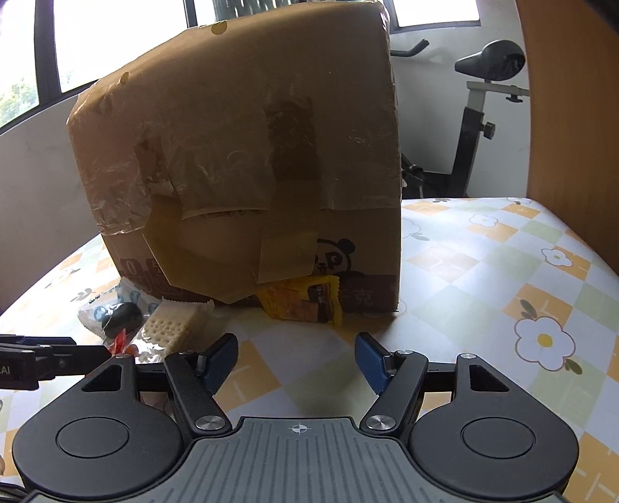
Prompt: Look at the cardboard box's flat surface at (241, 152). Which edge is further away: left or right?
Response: Left.

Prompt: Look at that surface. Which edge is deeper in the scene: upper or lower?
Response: Lower.

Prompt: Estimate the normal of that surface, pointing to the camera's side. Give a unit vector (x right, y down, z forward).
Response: x=-0.21, y=0.51, z=-0.84

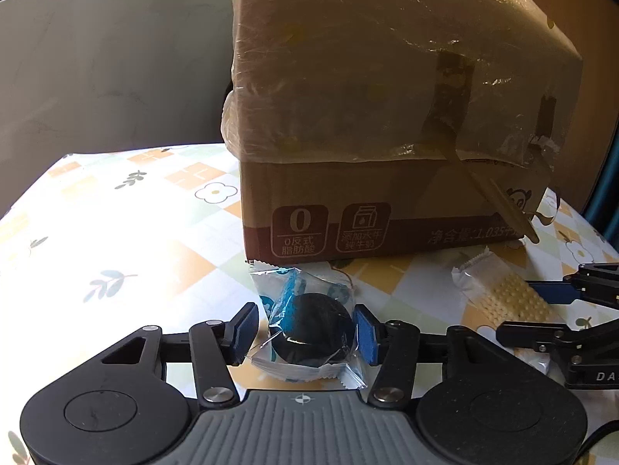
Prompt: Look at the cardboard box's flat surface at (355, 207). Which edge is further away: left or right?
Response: Right.

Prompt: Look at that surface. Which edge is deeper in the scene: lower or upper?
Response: Lower.

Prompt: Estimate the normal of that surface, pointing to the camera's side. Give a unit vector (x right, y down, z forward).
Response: x=0.18, y=0.63, z=-0.76

